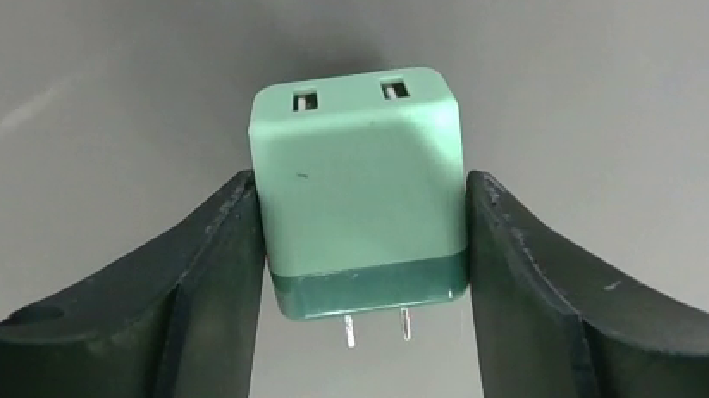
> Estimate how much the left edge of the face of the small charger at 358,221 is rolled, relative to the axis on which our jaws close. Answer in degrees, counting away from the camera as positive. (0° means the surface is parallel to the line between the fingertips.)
-3
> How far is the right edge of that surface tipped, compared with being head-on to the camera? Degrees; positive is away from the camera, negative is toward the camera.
2
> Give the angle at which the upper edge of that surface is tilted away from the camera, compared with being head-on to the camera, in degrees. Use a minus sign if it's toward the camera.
-25
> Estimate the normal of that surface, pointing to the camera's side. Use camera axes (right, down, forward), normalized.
x=0.02, y=0.40, z=-0.92
